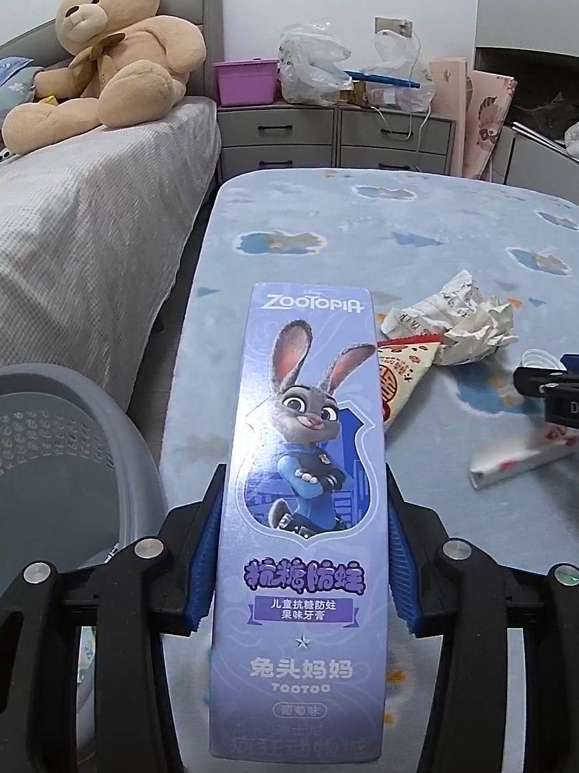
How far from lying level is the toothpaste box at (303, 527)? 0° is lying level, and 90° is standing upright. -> 11°.
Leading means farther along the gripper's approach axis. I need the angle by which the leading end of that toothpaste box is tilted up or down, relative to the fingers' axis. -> Up by 44°.
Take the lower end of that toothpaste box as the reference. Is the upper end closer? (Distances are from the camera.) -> No.
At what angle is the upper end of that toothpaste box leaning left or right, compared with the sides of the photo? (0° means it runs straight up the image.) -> 0°.
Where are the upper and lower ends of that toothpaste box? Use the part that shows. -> (303, 283) and (303, 764)
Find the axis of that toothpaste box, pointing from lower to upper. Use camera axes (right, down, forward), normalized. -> x=0.02, y=-0.86, z=0.51
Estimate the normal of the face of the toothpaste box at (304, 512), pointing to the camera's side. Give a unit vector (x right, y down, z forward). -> x=0.02, y=-0.51, z=-0.86
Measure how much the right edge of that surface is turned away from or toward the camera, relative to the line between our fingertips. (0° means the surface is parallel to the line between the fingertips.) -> Away by 2°.
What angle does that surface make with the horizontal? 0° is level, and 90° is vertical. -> 11°.
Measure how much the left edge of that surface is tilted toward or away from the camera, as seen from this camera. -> Toward by 3°.
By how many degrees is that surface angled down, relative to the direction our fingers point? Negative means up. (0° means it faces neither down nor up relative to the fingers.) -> -45
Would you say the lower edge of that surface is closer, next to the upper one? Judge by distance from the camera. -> Yes.
